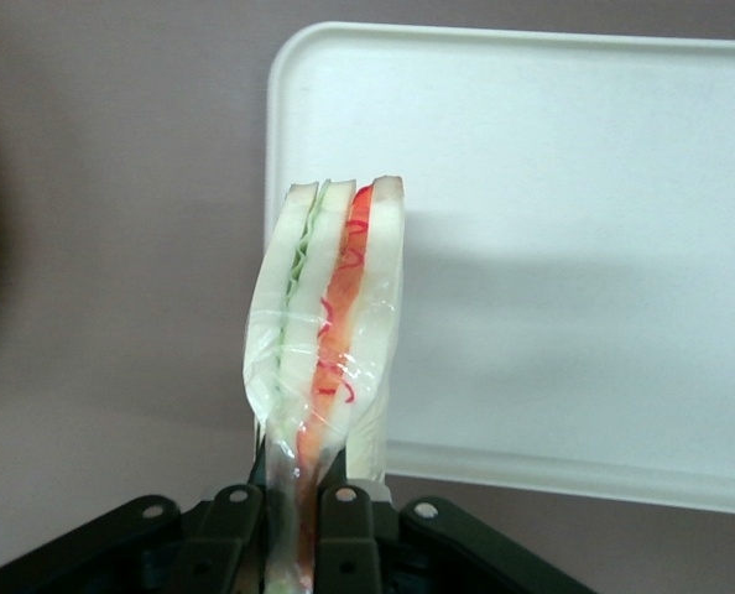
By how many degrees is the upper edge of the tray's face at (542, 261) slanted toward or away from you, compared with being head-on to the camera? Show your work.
Normal (right, down, forward): x=-0.05, y=0.26, z=-0.97
Result: Toward by 11 deg.
